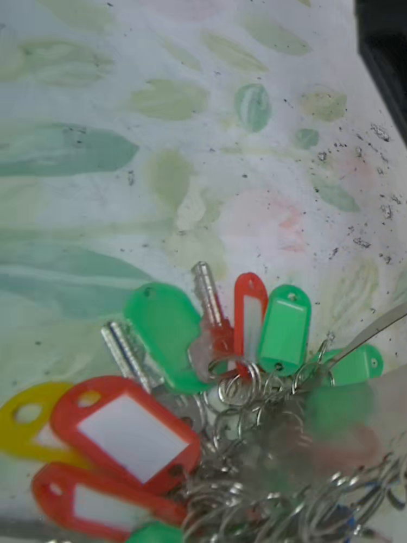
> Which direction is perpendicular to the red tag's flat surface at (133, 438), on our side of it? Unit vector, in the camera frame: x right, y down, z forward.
(0.15, 0.19, -0.97)
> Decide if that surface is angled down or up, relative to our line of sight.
Down.
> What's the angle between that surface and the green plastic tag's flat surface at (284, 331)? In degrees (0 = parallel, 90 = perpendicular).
36°.
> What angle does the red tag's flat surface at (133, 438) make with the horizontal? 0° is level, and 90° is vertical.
31°.
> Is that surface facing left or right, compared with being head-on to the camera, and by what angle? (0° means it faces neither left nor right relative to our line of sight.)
Right by 7°.
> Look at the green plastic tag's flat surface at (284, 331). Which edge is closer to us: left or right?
The left edge.
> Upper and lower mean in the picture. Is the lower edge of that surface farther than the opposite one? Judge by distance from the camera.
No.
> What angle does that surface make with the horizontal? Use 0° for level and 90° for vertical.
6°.
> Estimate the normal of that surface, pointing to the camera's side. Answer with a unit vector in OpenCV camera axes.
(0.24, -0.42, -0.88)
